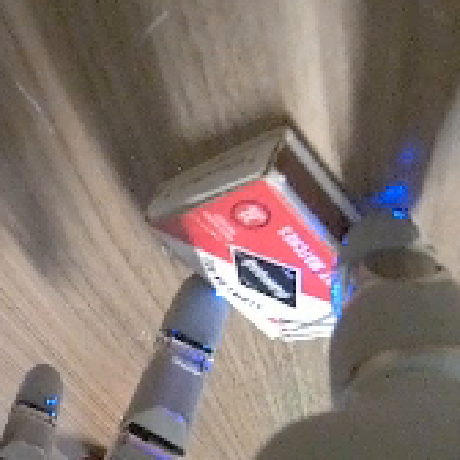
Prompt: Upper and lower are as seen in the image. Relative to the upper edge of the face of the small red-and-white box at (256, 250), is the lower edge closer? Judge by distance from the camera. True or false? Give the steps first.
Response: Normal (right, down, forward): x=-0.35, y=0.70, z=-0.62
Result: false

